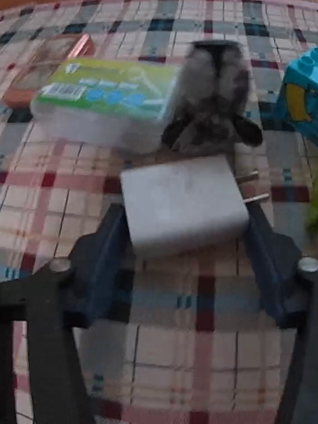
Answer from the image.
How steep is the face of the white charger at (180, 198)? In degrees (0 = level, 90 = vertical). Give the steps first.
Normal (right, down, forward): (-0.11, -0.42, -0.90)
Up: (-0.08, -0.40, -0.91)
Result: 3 degrees
